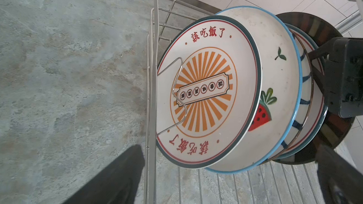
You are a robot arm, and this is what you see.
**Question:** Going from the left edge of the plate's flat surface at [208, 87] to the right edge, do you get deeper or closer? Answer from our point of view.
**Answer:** closer

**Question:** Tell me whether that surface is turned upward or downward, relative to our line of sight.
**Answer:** upward

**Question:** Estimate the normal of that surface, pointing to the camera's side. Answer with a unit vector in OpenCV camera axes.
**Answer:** x=-0.71, y=-0.17, z=-0.69

